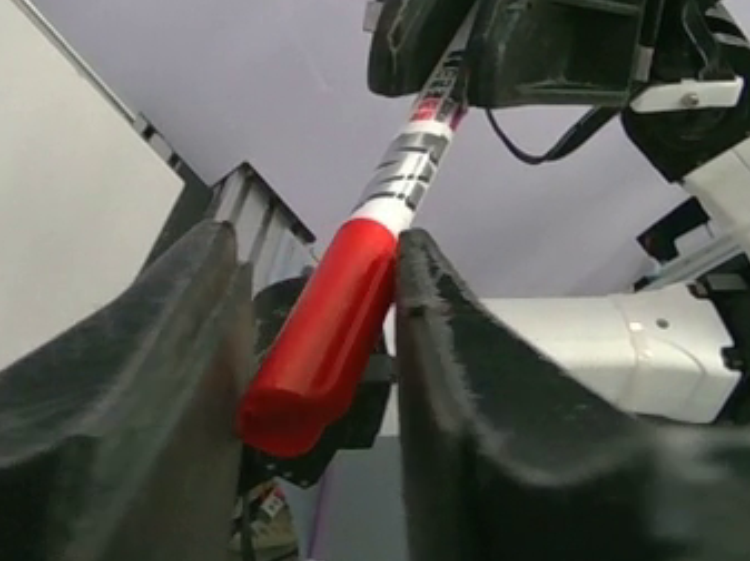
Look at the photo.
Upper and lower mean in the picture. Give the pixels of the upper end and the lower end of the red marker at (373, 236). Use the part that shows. (475, 26) and (268, 454)
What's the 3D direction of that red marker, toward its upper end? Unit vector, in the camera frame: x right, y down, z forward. x=0.28, y=-0.61, z=0.74
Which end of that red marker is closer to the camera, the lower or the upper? the lower end
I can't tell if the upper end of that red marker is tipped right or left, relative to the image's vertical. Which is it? right
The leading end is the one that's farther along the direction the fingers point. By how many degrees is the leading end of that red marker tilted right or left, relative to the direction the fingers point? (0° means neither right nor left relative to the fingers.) right by 18 degrees
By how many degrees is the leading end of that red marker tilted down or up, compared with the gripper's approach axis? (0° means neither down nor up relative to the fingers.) down by 19 degrees
